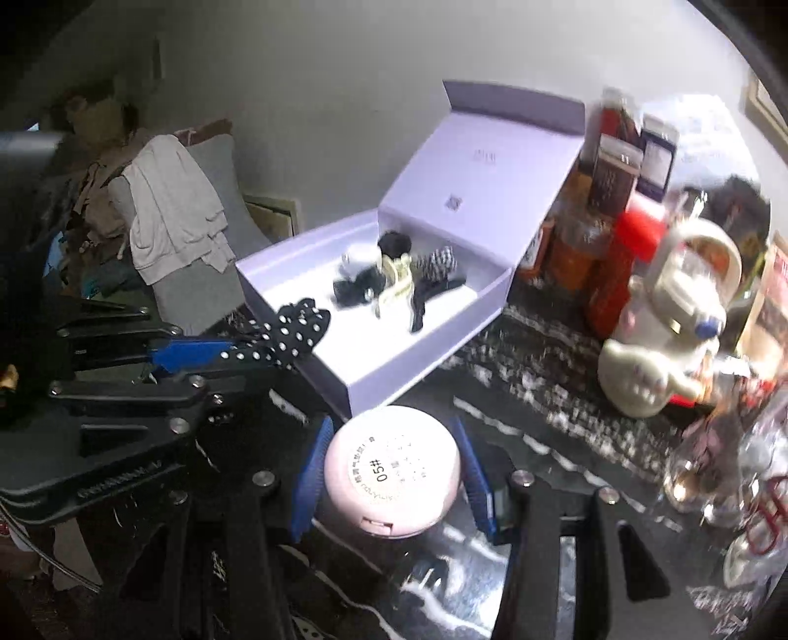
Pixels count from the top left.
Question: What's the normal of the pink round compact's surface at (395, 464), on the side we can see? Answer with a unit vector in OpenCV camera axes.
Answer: (-0.04, -0.68, -0.73)

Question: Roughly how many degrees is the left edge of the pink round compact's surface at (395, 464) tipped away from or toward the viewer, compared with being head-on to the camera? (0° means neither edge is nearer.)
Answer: Away by 2°.

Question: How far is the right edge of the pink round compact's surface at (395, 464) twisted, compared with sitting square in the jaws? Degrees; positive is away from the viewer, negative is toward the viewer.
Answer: -3

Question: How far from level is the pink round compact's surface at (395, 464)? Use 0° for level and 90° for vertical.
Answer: 6°.

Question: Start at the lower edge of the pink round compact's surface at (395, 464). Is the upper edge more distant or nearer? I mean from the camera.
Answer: More distant.

